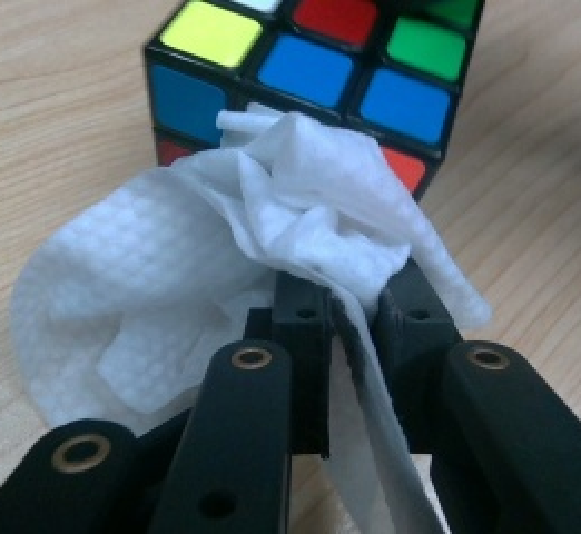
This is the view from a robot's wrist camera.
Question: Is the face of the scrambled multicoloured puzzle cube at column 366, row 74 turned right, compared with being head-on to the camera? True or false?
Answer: True.

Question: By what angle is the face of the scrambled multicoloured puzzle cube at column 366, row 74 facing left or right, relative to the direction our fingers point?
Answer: Right by 8°.

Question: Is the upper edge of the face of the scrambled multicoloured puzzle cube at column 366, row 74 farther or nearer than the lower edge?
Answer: Farther.

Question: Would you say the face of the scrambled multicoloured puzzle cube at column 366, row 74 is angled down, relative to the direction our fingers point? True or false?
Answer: False.

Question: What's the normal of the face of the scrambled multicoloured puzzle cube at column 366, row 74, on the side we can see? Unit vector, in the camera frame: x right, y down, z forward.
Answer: (0.11, -0.34, -0.93)

